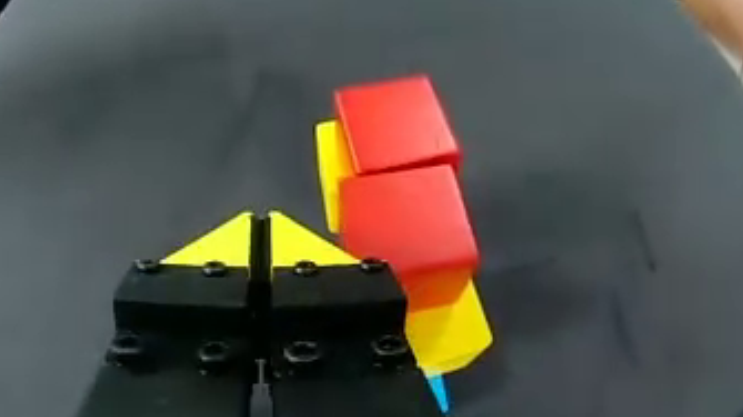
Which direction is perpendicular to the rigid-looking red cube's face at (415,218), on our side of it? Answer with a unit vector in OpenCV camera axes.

[0.00, -0.48, -0.88]

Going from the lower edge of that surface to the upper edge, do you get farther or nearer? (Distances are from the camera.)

farther

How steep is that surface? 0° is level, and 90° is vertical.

2 deg

